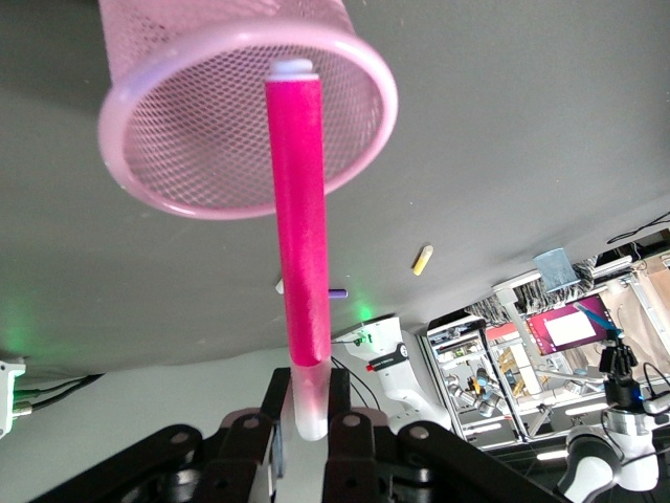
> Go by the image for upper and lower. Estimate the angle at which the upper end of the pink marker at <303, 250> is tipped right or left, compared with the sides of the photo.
Left by 3°.
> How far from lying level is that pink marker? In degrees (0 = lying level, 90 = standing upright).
43°.
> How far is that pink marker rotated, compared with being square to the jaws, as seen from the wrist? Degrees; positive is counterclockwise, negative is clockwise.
0
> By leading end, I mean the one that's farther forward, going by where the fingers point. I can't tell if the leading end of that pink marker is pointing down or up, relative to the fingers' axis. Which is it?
Down.
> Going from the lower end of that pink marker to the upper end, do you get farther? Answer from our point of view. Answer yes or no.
No.
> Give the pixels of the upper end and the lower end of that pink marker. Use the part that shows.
<292, 59> and <315, 439>
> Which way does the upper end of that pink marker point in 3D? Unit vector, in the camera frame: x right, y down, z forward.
x=-0.02, y=-0.90, z=-0.43
